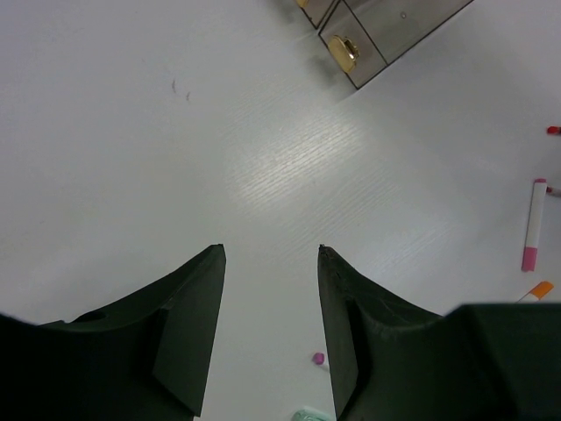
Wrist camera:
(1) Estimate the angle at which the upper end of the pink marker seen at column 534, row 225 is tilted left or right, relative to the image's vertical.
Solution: Right by 8°.
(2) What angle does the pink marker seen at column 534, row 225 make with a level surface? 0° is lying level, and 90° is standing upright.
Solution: 1°.
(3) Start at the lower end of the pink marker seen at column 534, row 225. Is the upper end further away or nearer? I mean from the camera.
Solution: Further away.
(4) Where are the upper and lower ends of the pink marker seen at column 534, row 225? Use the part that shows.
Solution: column 540, row 179 and column 527, row 272
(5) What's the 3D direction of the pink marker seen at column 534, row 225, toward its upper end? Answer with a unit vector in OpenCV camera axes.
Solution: x=0.22, y=-0.97, z=0.11
